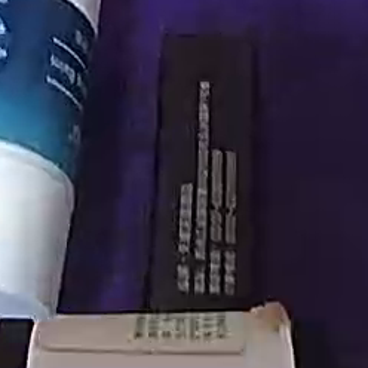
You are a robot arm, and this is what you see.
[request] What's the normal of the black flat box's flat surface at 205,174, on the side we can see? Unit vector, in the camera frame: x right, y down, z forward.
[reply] [0.17, -0.45, -0.88]
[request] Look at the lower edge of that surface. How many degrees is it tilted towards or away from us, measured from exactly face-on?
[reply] 28° towards.
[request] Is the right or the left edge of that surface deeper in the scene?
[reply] Right.
